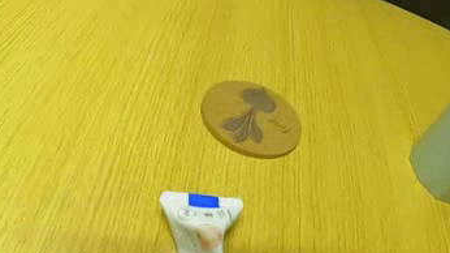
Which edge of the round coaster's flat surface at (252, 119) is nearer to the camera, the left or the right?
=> The left edge.
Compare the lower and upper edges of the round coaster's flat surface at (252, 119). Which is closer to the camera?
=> The lower edge.
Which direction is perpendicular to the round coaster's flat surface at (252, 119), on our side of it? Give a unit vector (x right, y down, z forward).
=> (0.30, -0.65, -0.70)
